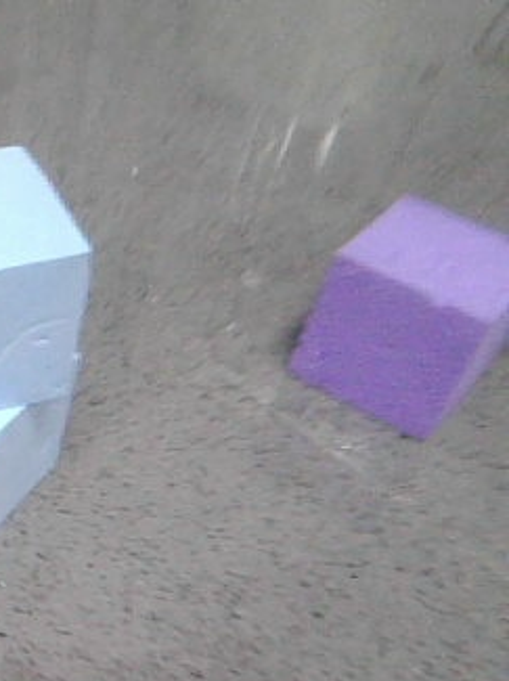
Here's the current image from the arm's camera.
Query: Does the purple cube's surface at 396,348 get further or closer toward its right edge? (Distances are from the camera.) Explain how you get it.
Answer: Normal (right, down, forward): (-0.48, 0.44, -0.76)
Result: closer
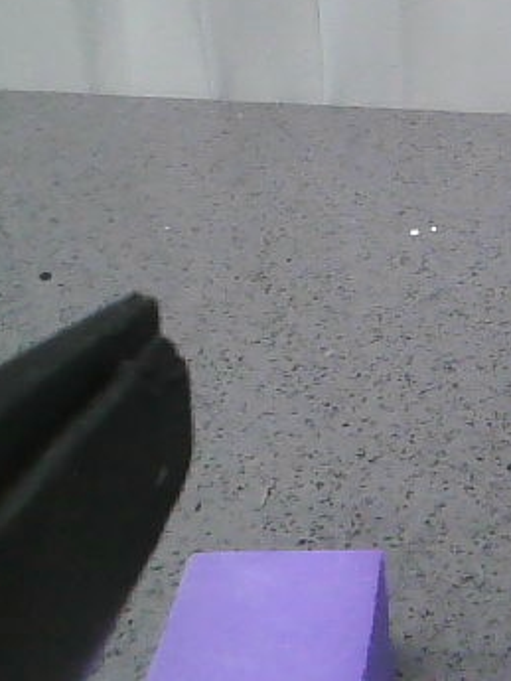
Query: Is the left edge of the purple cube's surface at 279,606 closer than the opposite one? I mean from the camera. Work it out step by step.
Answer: Normal (right, down, forward): (-0.13, -0.80, -0.59)
Result: no
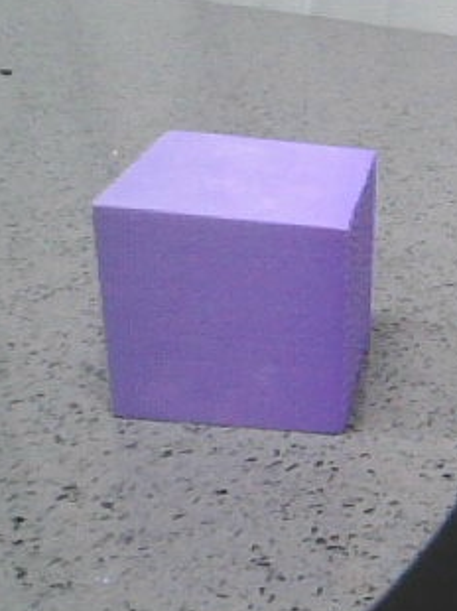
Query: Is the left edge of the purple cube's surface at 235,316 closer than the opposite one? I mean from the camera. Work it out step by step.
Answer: Normal (right, down, forward): (-0.24, 0.44, -0.87)
Result: no
